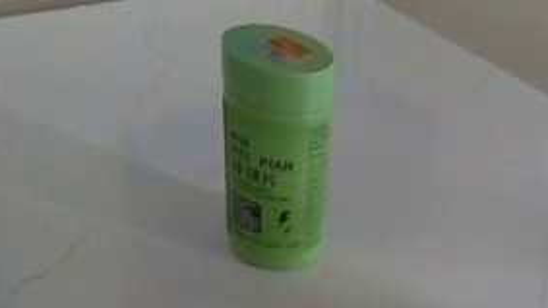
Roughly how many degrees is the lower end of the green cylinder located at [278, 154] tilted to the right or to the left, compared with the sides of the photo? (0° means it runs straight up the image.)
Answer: 1° to the left.
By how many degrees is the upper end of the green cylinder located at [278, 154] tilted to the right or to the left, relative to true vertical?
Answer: 0°.
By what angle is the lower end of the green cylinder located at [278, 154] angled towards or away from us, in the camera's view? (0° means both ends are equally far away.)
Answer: 28° away from us.
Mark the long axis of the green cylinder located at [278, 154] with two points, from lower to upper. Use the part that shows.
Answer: [276, 269] and [280, 27]
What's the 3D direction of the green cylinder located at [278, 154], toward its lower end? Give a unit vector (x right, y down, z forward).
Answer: x=-0.06, y=0.88, z=0.46
